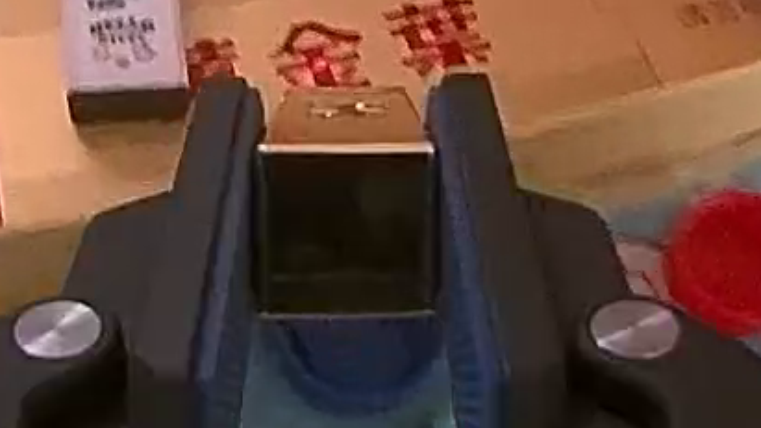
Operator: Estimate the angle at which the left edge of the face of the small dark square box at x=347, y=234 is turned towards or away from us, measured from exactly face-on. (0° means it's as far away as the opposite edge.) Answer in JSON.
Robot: {"direction": "towards", "degrees": 3}
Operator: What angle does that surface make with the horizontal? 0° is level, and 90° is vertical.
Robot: 46°
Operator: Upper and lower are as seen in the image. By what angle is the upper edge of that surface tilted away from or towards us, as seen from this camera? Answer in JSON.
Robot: {"direction": "towards", "degrees": 19}
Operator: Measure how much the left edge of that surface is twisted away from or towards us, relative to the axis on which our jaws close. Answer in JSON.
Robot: {"direction": "towards", "degrees": 2}
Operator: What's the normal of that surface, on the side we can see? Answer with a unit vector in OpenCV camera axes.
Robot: [0.08, 0.30, -0.95]
